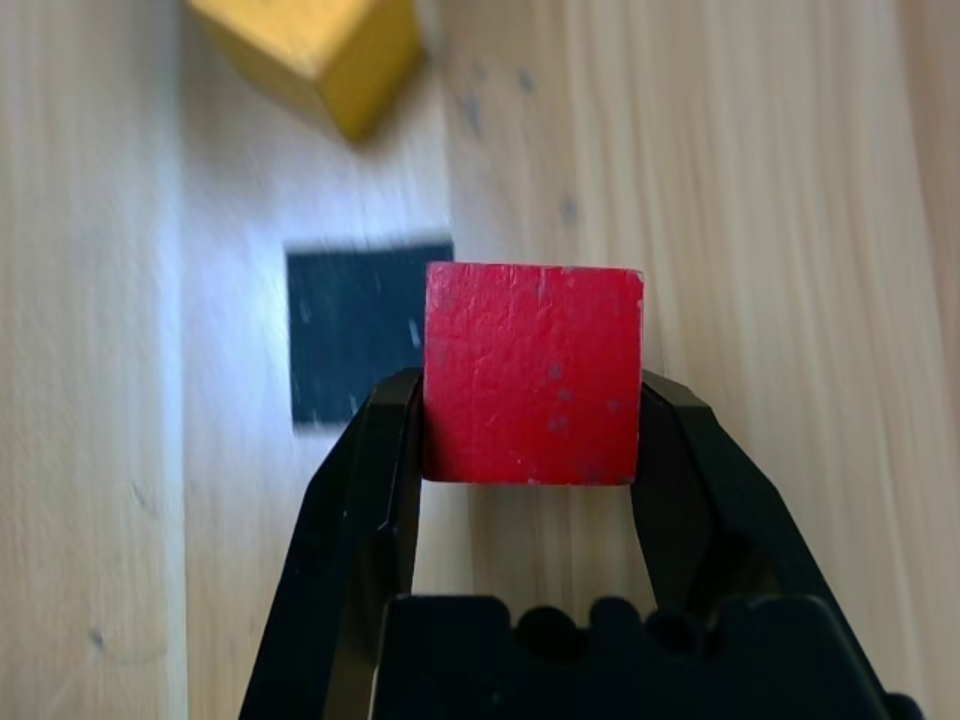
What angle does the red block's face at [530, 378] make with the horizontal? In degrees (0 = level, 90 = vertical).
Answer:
8°.
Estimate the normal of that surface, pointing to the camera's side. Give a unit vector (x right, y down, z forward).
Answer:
x=0.02, y=-0.01, z=-1.00
